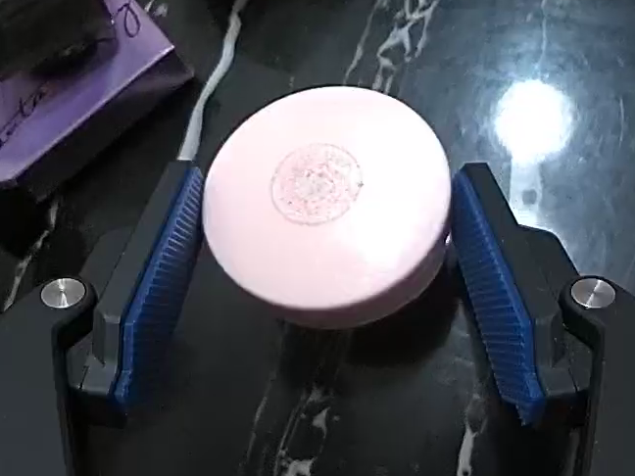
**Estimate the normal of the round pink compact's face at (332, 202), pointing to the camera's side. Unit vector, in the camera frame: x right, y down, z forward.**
(-0.18, -0.38, -0.91)

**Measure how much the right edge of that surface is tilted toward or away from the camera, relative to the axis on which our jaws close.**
Toward by 10°.

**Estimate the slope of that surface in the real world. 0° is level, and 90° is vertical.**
6°.

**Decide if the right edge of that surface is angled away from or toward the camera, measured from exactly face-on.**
Toward.

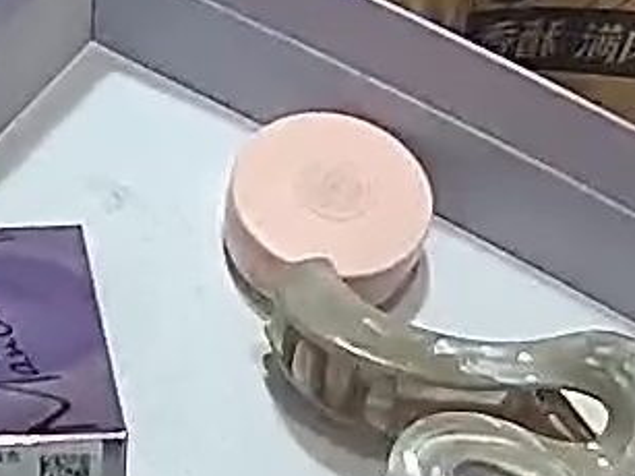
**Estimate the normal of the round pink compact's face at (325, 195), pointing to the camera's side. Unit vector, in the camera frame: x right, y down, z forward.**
(0.17, -0.57, -0.80)

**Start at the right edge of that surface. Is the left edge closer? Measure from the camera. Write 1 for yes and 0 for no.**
1

